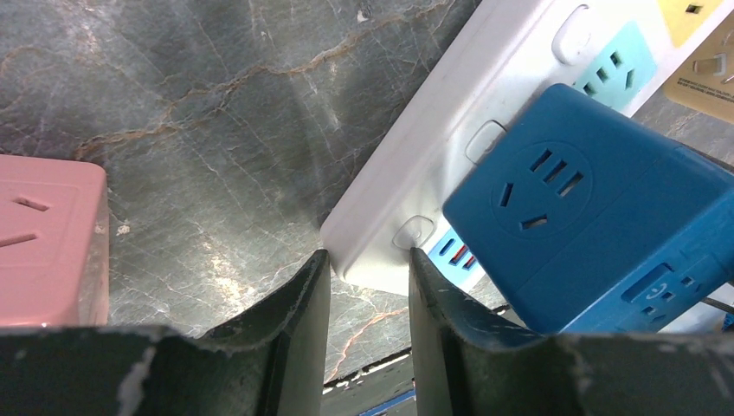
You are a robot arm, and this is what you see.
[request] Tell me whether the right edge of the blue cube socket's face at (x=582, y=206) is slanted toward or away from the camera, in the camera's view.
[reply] toward
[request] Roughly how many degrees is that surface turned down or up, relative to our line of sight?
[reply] 17° up
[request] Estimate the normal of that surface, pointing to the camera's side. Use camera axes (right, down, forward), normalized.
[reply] [-0.74, -0.27, -0.61]
